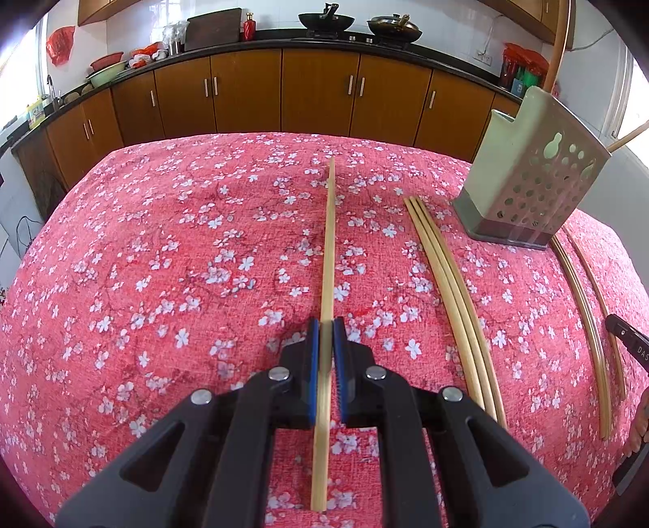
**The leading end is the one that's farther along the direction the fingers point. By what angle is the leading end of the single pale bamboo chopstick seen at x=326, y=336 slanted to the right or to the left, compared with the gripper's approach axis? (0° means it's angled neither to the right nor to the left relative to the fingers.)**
3° right

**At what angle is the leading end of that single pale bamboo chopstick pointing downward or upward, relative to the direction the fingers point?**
37° up

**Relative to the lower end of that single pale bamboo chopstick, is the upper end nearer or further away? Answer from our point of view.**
further away

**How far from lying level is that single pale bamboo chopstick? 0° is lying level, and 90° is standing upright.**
0°

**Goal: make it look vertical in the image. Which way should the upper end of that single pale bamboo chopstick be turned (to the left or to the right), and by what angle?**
turn it 2° left

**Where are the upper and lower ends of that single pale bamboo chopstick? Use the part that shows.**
x=332, y=156 and x=317, y=511

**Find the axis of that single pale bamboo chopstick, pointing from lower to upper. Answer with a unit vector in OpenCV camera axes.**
[0.04, -0.78, 0.62]

